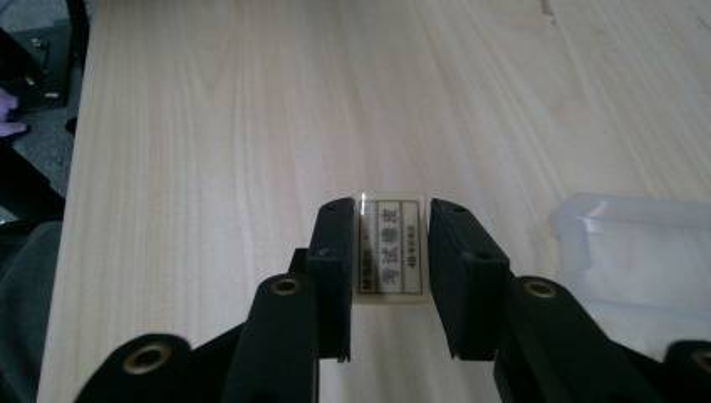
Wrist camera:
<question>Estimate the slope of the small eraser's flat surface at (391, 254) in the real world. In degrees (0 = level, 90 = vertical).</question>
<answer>8°.</answer>
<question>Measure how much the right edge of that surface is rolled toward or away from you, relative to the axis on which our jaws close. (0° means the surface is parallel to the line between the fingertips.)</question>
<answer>1° away from me.</answer>
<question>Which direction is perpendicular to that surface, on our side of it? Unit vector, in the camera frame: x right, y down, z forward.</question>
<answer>[0.02, -0.28, -0.96]</answer>
